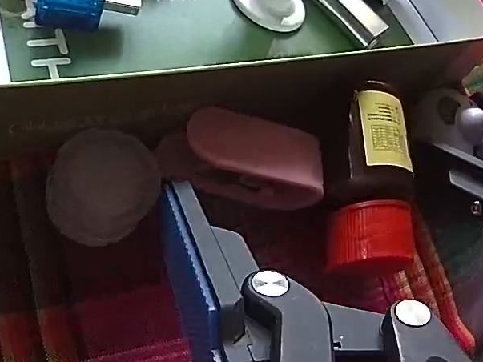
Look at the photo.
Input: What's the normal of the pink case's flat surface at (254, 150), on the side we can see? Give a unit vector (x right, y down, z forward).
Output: (0.47, -0.35, -0.81)
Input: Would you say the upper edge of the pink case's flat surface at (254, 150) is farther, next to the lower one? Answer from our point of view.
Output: Yep
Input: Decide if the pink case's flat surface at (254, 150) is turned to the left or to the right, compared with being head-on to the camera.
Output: Right
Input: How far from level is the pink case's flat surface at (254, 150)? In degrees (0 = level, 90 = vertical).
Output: 5°
